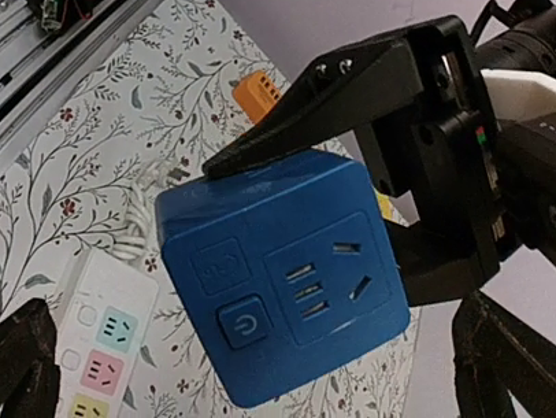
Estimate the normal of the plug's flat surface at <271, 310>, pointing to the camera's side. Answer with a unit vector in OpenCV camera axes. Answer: (0.29, 0.20, -0.94)
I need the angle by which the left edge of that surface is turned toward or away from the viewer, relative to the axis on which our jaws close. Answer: toward the viewer by 14 degrees
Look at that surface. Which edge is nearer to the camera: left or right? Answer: the left edge
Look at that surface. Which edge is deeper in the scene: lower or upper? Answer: the lower edge
